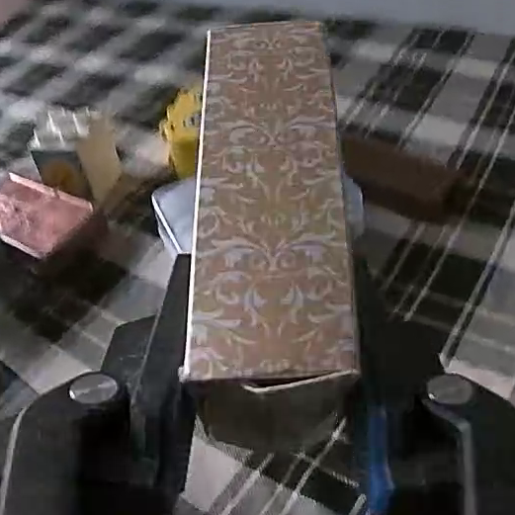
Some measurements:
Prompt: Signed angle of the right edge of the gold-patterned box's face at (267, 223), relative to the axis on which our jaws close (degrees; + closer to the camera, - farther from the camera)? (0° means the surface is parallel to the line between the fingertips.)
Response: 9

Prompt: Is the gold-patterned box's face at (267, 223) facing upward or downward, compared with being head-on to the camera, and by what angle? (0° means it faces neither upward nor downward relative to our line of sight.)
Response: Up by 32 degrees

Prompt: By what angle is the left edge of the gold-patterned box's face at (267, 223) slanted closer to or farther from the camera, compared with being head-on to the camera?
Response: Farther by 10 degrees

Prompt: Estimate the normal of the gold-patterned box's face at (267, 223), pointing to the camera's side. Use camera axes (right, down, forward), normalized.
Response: x=-0.16, y=-0.47, z=-0.87

